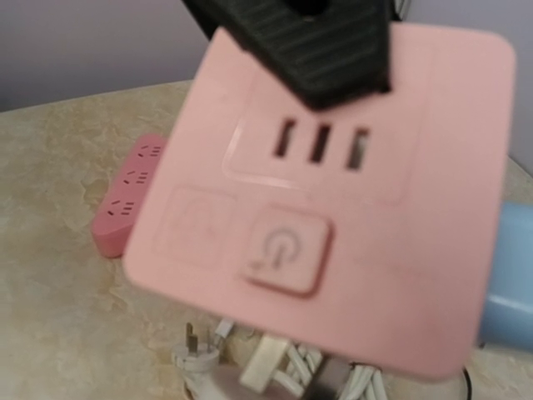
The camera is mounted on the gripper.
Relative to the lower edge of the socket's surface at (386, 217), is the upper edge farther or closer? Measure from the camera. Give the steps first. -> Normal (right, down, forward): [-0.28, -0.31, -0.91]
Result: farther
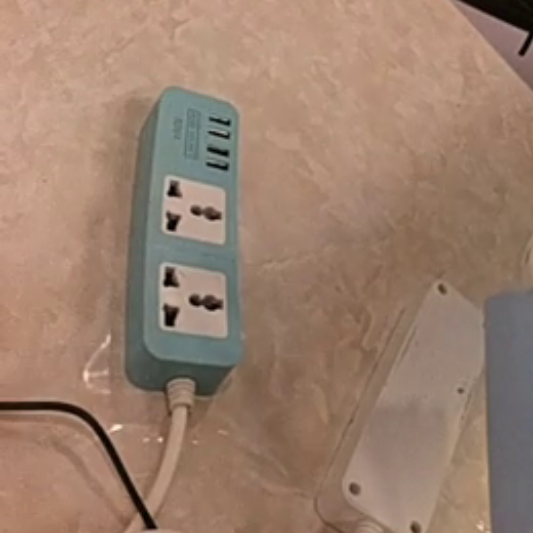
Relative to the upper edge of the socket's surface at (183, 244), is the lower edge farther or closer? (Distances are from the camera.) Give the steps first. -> Normal (right, down, forward): [0.41, -0.51, -0.76]
Result: closer
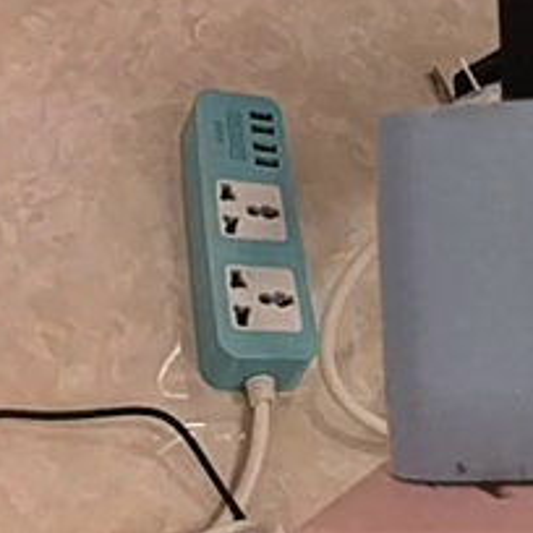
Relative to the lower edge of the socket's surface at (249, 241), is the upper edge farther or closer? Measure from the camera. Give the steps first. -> Normal (right, down, forward): [0.27, -0.55, -0.79]
Result: farther
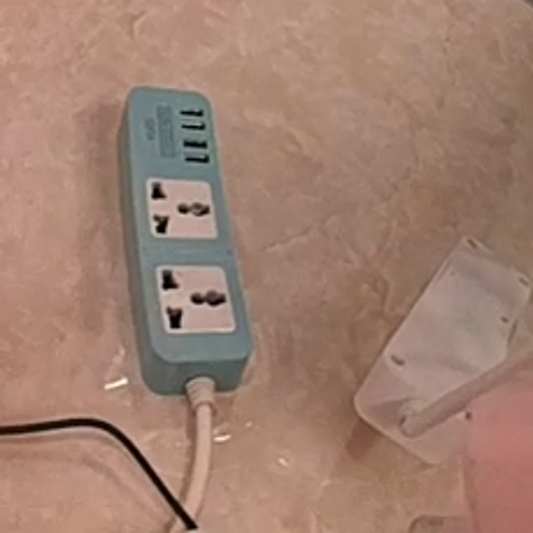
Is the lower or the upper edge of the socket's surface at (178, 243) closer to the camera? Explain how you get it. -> Normal (right, down, forward): [0.25, -0.56, -0.79]
Result: the lower edge
